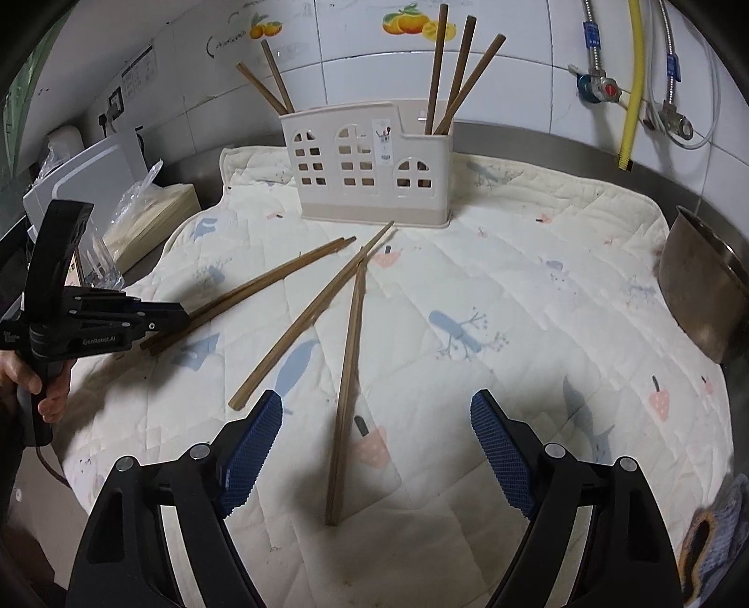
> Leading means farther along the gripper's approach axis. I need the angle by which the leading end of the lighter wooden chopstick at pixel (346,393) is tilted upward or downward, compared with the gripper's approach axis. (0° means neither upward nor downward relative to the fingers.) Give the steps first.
Ends: upper (363,258); lower (331,525)
Axis, lower to upper (right, down, forward): [0.05, -0.68, 0.73]
Fingers: [0.00, -0.21, 0.98]
Result: 31 deg upward.
